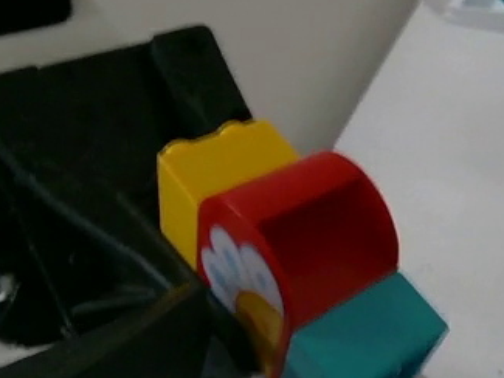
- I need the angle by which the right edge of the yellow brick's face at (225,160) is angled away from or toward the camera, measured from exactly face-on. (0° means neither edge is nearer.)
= 2° away from the camera
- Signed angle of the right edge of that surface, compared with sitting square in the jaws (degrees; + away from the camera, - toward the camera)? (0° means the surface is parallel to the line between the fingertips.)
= 13
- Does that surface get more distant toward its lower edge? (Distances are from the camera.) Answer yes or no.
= no
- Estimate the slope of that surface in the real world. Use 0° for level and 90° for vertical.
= 59°
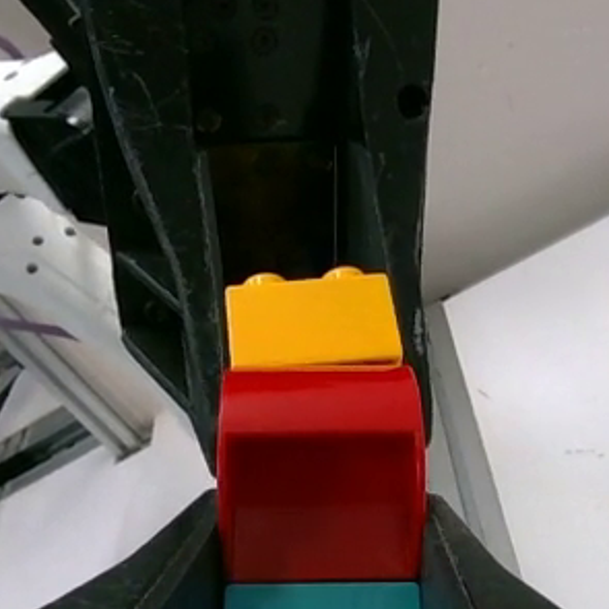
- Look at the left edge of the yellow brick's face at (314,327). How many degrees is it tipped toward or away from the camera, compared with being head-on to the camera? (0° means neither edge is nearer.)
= 3° toward the camera
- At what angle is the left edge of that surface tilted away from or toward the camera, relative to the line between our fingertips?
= 4° toward the camera
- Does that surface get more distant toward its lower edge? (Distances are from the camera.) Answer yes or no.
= no
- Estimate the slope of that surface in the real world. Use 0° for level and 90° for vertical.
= 35°
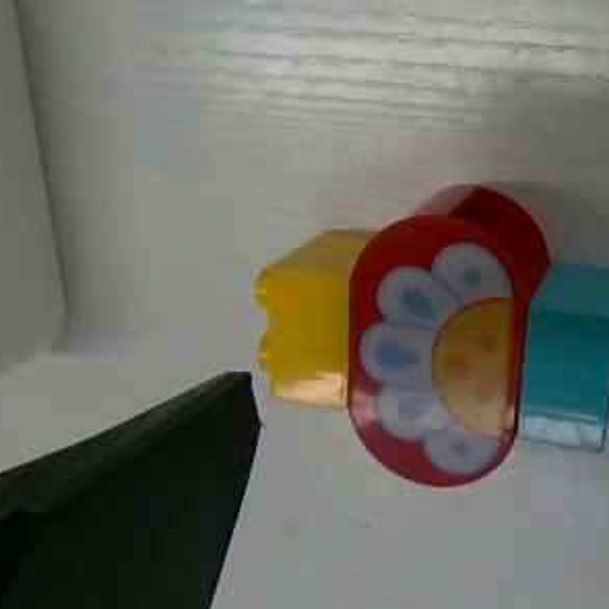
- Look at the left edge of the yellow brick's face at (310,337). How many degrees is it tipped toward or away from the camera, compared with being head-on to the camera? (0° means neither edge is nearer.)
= 28° away from the camera
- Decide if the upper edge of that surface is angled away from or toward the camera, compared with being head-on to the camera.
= toward the camera
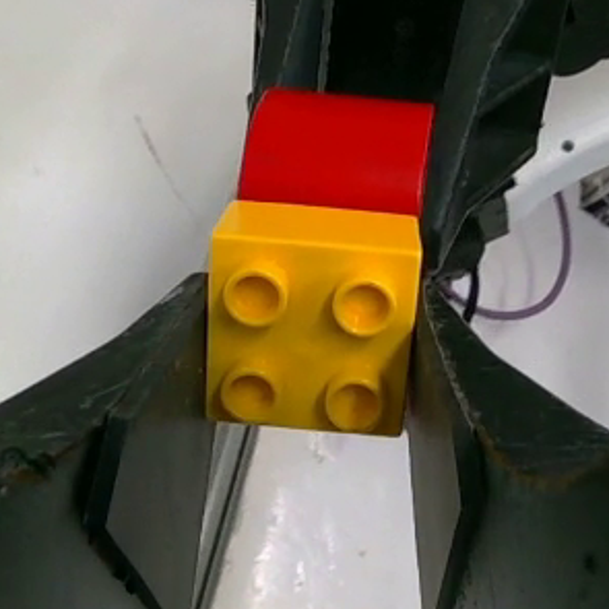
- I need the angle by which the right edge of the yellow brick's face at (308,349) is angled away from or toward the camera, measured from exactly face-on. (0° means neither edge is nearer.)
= 4° toward the camera
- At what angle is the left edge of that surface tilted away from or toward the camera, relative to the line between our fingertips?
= 1° away from the camera
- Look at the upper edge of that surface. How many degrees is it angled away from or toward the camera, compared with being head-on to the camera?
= 23° toward the camera
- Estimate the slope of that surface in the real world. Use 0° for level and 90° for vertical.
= 62°
